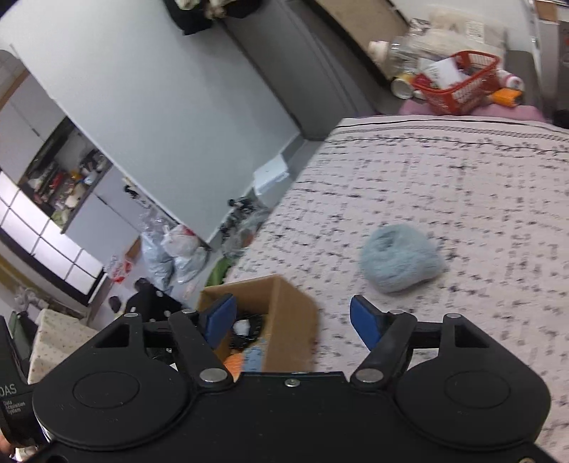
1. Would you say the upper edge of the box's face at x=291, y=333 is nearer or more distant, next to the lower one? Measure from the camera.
More distant.
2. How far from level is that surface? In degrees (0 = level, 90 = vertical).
86 deg.
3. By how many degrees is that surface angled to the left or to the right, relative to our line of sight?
53 deg right.
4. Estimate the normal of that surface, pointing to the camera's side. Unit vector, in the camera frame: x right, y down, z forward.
[0.78, -0.32, -0.54]
